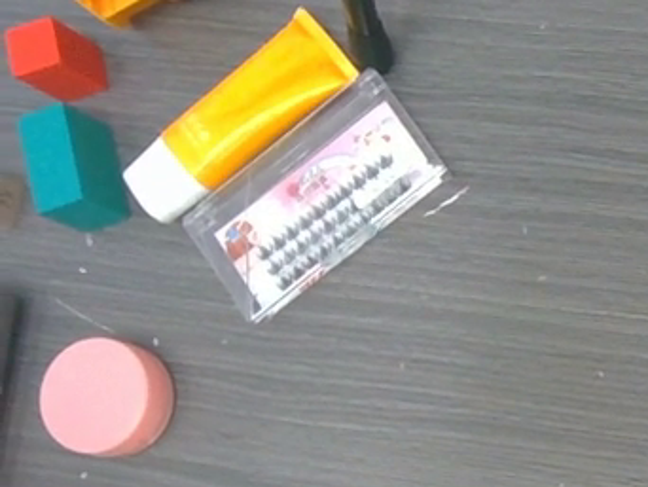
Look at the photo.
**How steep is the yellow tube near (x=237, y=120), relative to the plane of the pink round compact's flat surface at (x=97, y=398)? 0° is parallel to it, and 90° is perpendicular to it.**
6°

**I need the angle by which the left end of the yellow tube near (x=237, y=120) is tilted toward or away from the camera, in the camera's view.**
5° away

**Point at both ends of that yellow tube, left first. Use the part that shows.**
(x=141, y=206) and (x=330, y=36)

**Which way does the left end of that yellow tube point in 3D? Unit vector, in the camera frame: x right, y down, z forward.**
[-0.69, 0.71, 0.12]

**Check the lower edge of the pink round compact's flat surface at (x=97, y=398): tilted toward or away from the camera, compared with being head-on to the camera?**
toward

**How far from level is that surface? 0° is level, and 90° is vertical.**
2°

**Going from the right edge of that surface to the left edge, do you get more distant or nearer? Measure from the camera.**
more distant

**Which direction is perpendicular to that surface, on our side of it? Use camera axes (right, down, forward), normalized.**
[-0.57, -0.27, -0.78]

